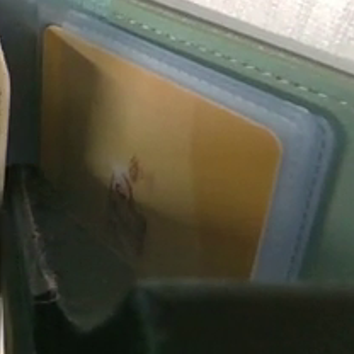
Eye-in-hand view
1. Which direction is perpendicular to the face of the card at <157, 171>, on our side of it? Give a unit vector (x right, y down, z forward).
x=-0.64, y=0.30, z=-0.71
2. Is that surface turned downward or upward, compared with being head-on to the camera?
down
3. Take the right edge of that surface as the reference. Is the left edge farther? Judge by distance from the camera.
yes
